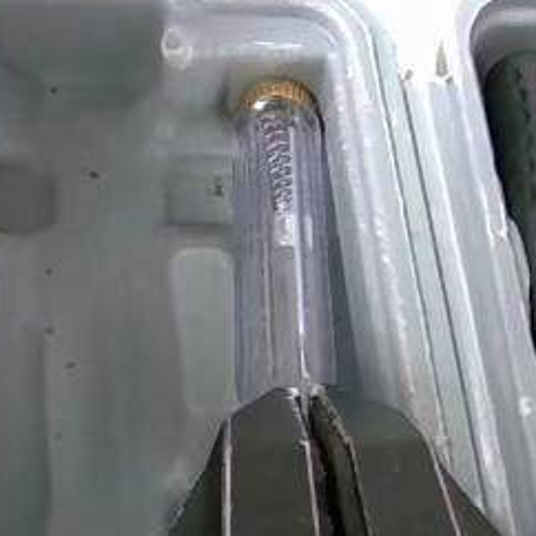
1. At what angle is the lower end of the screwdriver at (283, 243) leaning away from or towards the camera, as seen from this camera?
31° towards.
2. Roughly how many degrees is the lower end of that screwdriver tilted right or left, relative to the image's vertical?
1° right.
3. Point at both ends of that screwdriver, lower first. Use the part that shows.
(286, 401) and (279, 78)
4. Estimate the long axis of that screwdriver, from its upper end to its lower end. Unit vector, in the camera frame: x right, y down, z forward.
(0.01, 0.88, -0.47)
